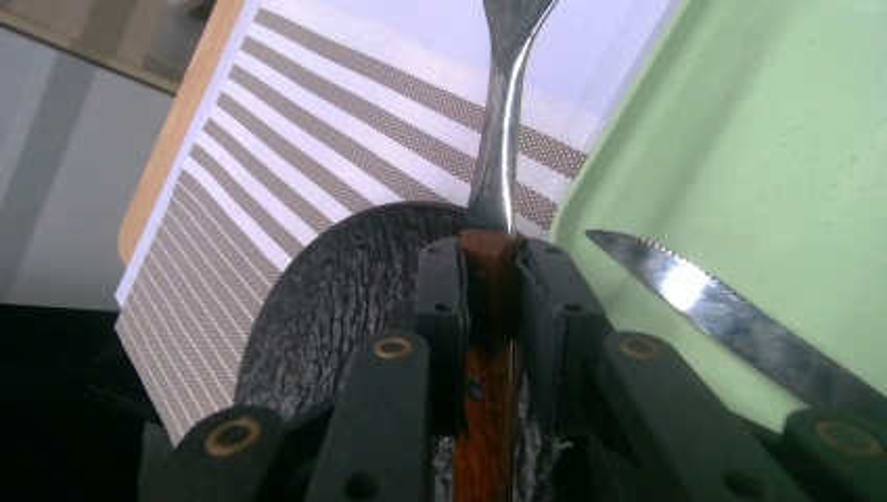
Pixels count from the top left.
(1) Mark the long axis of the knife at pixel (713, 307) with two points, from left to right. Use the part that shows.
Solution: (595, 222) and (876, 423)
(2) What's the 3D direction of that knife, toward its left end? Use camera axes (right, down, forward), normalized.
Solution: x=-0.61, y=-0.59, z=0.52
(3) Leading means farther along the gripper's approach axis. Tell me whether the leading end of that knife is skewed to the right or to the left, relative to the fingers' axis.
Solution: Left.
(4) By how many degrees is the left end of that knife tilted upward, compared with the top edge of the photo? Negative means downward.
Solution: 36
